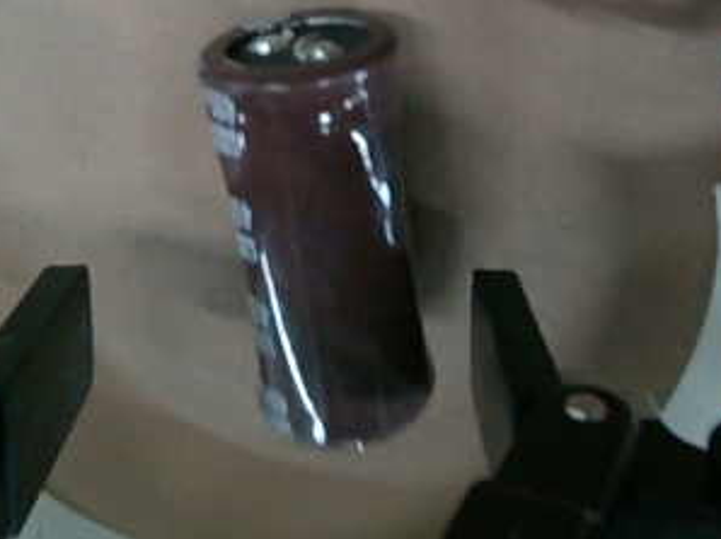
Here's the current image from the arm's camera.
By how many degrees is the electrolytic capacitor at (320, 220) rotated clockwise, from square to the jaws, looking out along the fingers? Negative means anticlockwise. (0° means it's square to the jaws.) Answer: -8
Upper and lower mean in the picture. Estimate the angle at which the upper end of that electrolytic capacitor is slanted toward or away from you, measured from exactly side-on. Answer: 29 degrees toward.
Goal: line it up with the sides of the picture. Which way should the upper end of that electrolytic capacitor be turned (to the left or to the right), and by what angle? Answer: Turn it 10 degrees right.
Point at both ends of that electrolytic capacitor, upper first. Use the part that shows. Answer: (284, 14) and (359, 446)
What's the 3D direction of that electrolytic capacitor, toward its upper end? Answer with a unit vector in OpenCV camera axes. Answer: x=-0.14, y=-0.85, z=-0.51
